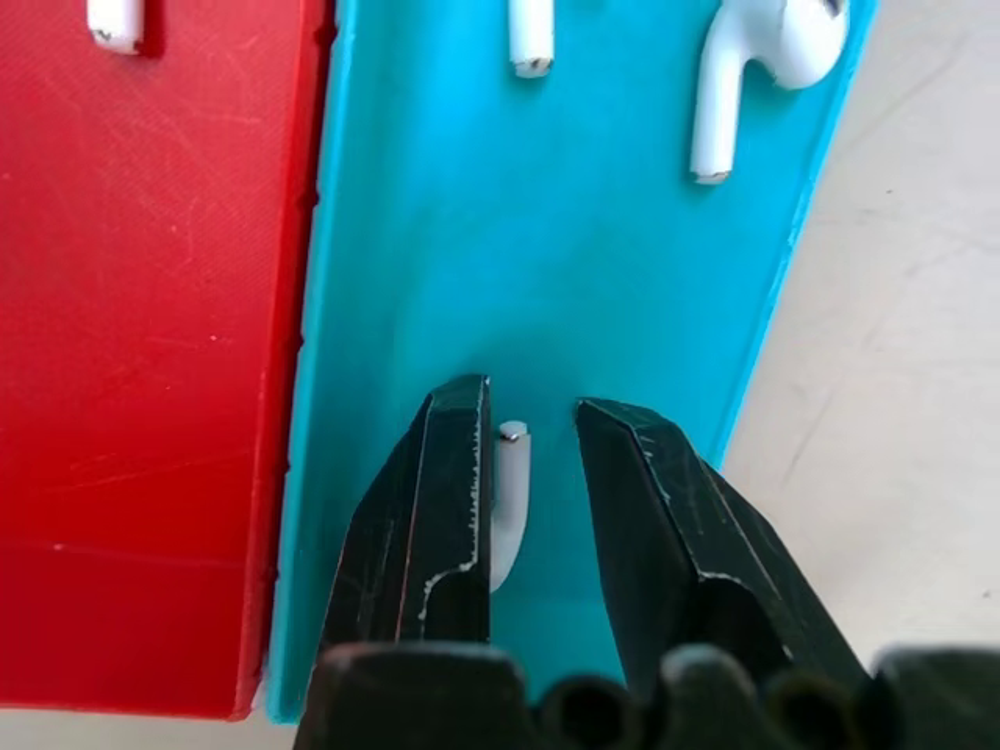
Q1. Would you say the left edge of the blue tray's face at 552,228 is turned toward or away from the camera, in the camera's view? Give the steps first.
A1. Normal (right, down, forward): [0.09, 0.28, -0.96]
Result: Toward

